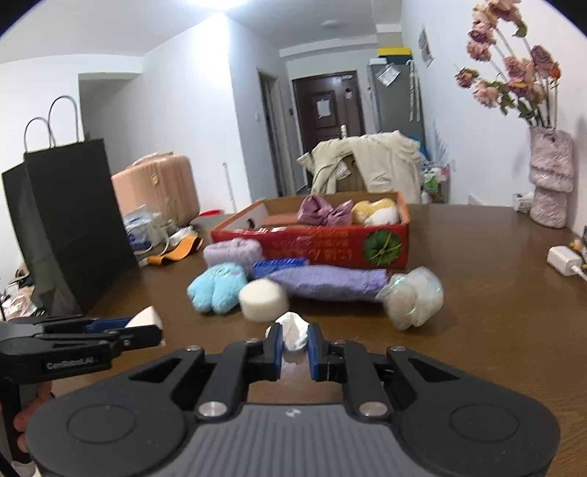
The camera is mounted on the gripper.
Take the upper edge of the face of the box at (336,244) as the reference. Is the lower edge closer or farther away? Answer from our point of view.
Farther away

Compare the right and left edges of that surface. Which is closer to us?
The right edge

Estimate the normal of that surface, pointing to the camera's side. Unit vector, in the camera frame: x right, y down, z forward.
x=-0.29, y=0.42, z=-0.86

